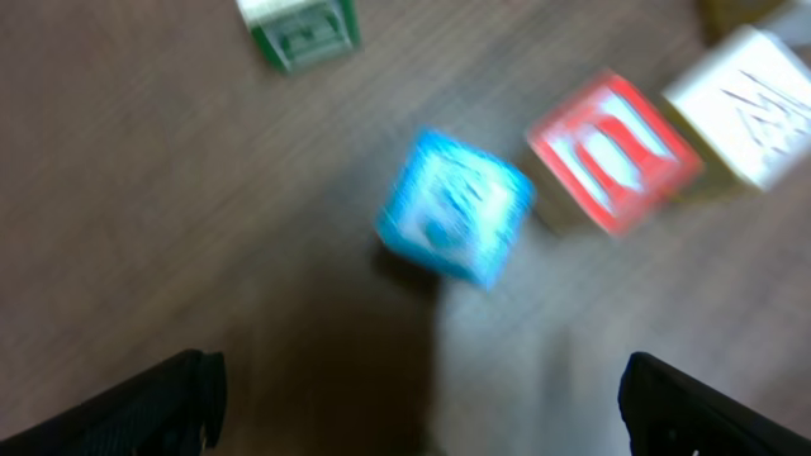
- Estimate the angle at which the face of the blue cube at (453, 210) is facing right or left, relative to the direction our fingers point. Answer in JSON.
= {"direction": "left", "degrees": 3}
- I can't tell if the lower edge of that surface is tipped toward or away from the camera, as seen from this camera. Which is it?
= Toward
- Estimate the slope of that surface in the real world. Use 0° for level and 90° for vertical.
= 2 deg
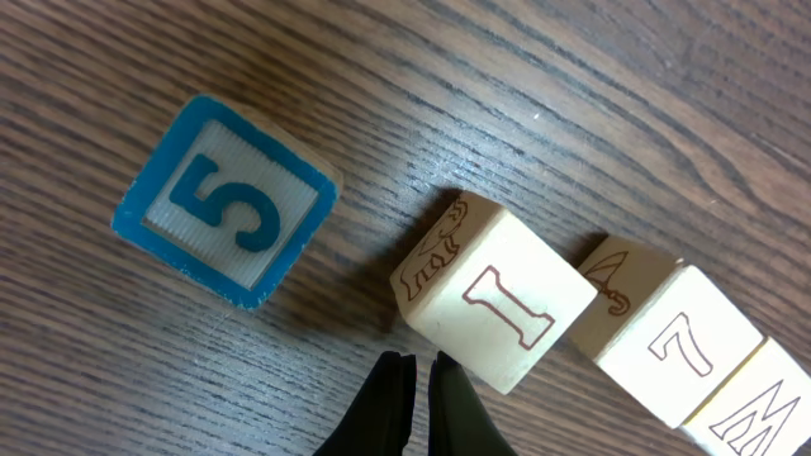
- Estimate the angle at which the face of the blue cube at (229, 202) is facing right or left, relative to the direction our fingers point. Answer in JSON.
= {"direction": "right", "degrees": 7}
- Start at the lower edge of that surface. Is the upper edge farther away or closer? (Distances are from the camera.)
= Closer
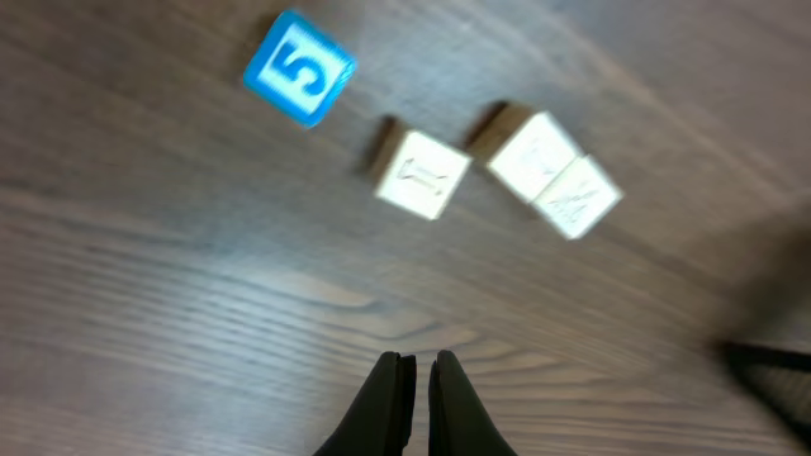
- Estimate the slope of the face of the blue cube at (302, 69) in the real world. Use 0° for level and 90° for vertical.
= 2 deg
